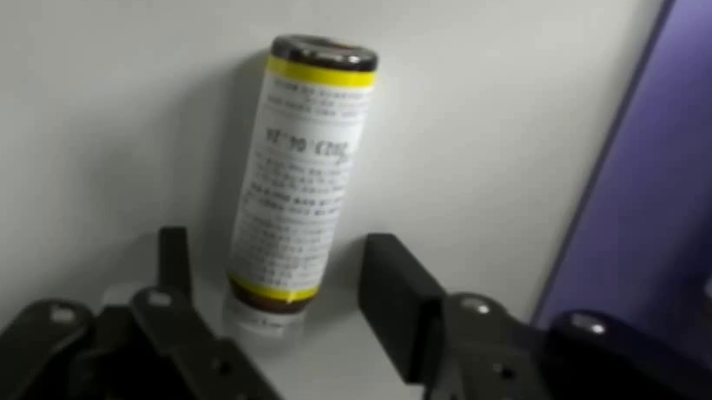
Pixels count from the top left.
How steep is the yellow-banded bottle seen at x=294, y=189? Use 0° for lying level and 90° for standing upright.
2 degrees
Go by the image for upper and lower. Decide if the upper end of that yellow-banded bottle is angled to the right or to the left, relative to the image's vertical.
Right
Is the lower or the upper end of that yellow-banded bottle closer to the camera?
Upper
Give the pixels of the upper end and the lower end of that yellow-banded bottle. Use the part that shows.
x=331, y=39 and x=258, y=335
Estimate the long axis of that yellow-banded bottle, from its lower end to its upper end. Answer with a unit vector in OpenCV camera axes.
[0.25, -0.90, -0.36]
